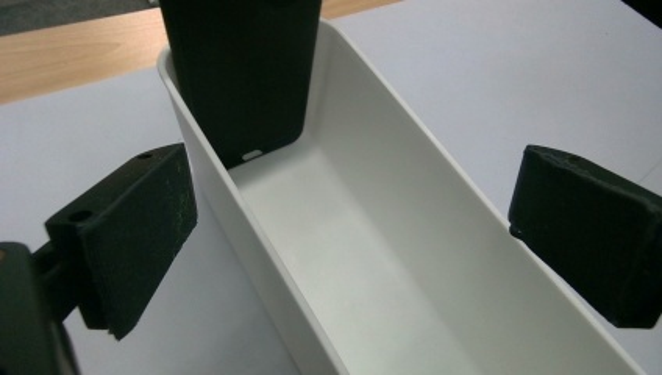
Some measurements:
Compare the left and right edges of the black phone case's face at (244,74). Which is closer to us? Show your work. Normal (right, down, forward): x=0.55, y=0.76, z=-0.36
Result: the left edge
